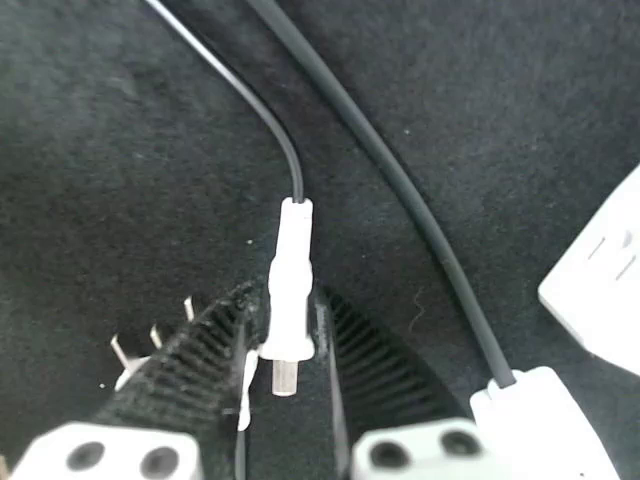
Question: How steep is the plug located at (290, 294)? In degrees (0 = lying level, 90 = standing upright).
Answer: 22°

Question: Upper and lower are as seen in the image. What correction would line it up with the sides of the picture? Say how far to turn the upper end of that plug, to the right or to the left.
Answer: turn it to the left by 4°

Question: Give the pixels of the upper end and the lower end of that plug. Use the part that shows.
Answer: (296, 198) and (284, 395)

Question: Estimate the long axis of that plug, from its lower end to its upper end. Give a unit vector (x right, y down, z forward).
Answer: x=0.06, y=-1.00, z=-0.05

